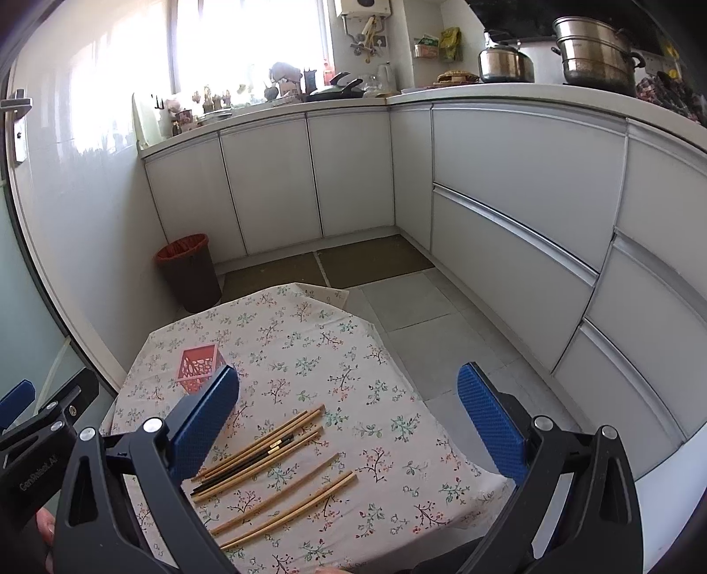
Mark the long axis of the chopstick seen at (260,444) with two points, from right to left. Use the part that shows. (323,404) and (195,479)
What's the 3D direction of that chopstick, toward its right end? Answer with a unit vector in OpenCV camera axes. x=0.77, y=-0.42, z=0.48
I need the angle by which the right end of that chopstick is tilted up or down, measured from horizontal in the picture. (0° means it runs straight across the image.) 30 degrees up.
